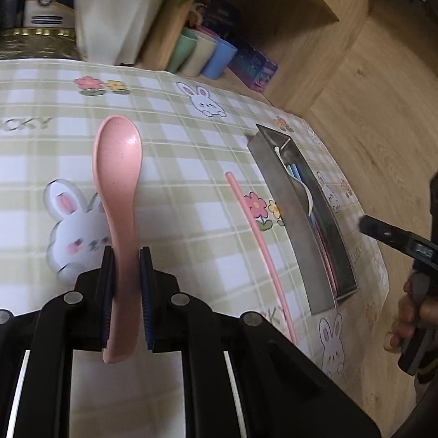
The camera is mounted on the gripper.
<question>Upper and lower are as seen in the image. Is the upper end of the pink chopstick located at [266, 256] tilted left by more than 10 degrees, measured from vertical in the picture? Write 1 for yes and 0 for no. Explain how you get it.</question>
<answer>Ends: upper [227, 172]; lower [294, 343]
Result: 1</answer>
